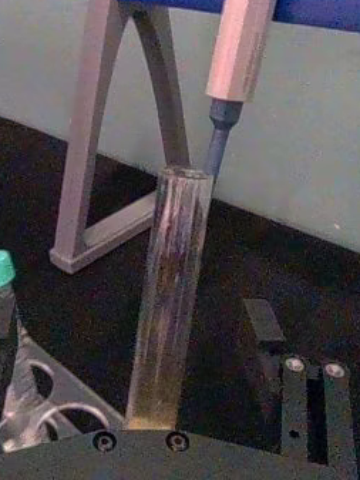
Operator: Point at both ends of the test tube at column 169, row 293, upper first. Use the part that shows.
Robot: column 188, row 168 and column 148, row 432
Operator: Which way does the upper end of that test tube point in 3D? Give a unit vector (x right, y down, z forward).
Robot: x=0.15, y=-0.92, z=-0.36
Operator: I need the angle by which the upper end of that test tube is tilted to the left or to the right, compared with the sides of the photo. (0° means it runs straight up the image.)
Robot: 9° right
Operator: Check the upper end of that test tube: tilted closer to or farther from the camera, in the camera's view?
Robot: closer
